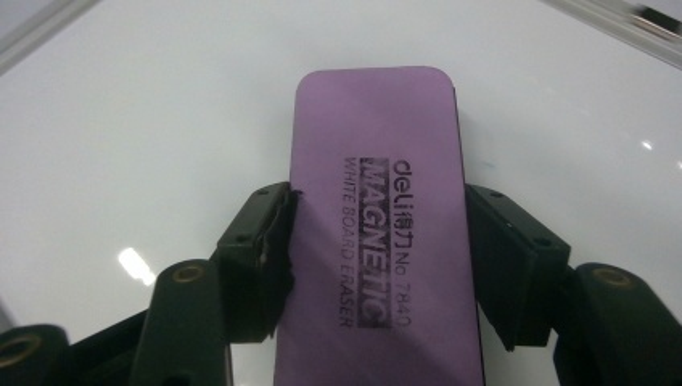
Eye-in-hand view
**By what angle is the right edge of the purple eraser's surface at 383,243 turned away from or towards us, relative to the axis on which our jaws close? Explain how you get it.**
Normal (right, down, forward): [-0.07, -0.31, -0.95]
Line between the fingertips: [1.00, 0.01, 0.01]
Result: 4 degrees towards us

